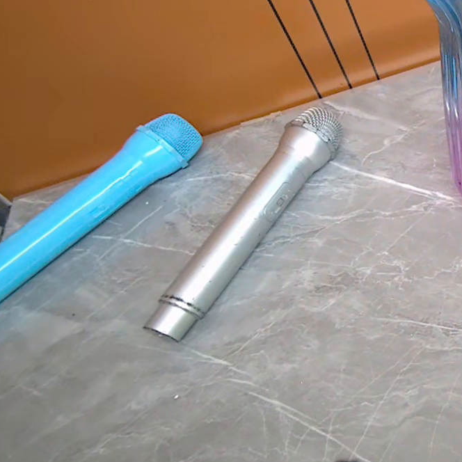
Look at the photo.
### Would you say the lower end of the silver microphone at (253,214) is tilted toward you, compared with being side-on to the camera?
Yes

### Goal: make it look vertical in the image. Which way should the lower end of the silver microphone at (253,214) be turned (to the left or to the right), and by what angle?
Turn it right by 37°

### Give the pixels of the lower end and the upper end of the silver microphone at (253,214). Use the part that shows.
(162,335) and (330,111)

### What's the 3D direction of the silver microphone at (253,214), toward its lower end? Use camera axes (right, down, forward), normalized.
(-0.52, 0.81, -0.27)

